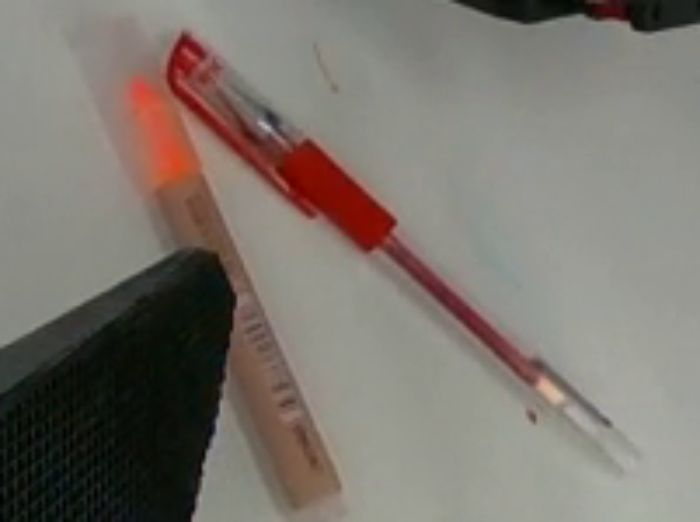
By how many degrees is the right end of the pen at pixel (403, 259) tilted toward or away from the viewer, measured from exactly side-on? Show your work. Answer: Ends: right (635, 462); left (167, 51)
Axis, left to right (right, down, forward): [0.75, 0.66, 0.09]
Result: 7° away from the viewer
